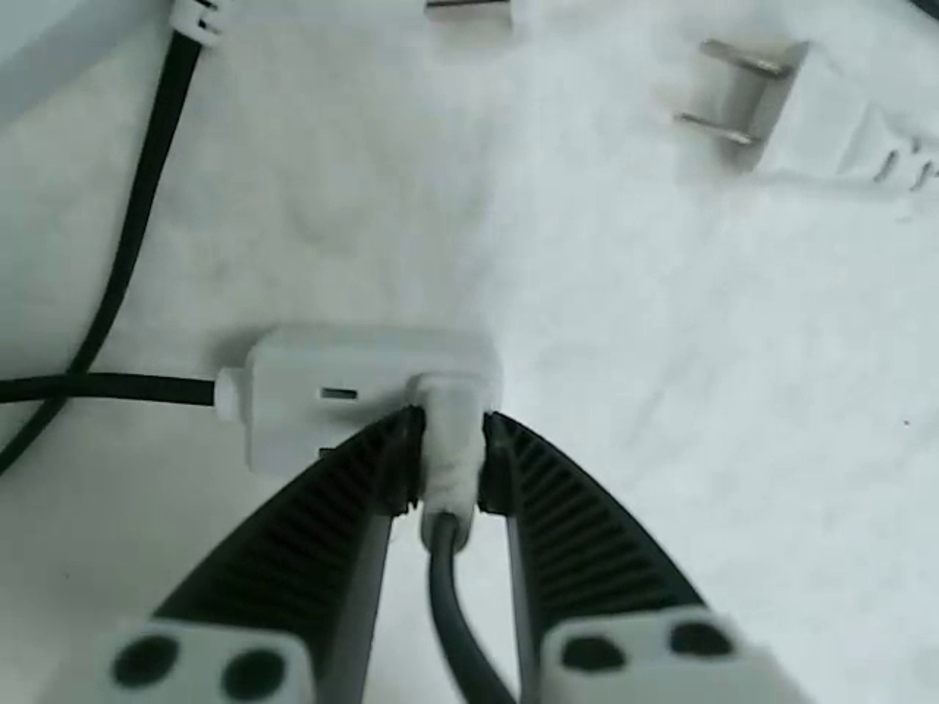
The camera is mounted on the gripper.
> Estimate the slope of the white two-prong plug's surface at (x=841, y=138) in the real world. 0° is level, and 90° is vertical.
5°
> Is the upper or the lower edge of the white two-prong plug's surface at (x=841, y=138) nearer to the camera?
Upper
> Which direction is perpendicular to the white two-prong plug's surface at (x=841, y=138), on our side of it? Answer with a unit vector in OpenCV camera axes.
[0.02, 0.42, -0.91]
